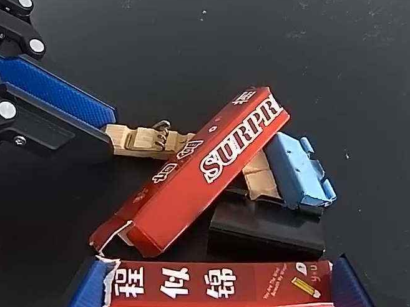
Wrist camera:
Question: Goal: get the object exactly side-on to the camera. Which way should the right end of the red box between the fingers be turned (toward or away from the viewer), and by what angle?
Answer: Turn it toward the viewer by 23 degrees.

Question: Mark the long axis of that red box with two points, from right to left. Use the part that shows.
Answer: (276, 96) and (106, 261)

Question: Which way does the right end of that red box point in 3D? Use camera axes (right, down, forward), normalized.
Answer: [0.66, -0.63, 0.42]

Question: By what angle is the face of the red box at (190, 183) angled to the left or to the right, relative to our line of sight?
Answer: Right by 20 degrees.

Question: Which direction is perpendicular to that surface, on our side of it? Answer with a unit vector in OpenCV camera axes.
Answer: [0.38, -0.23, -0.90]

